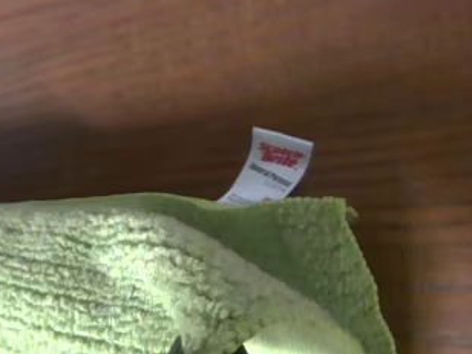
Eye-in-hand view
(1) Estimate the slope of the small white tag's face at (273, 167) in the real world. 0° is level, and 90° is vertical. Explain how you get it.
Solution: Normal (right, down, forward): [-0.40, -0.06, -0.91]
Up: [-0.40, -0.09, -0.91]
Result: 2 degrees
